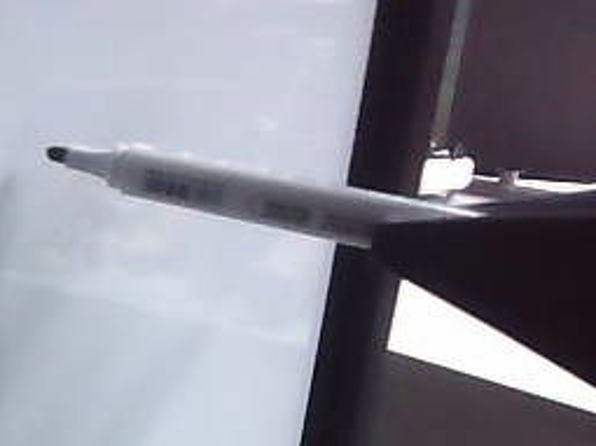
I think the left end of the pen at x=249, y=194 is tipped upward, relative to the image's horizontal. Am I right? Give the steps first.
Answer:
Ends: left x=46, y=156; right x=470, y=235
Result: yes
